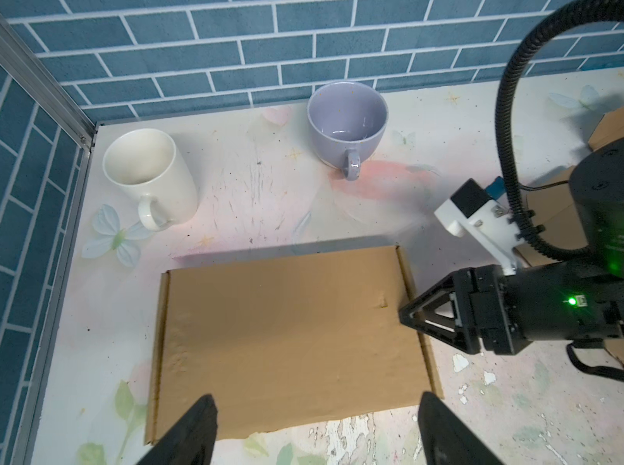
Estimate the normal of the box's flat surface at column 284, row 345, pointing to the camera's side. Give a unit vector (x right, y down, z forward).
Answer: [0.01, -0.46, -0.89]
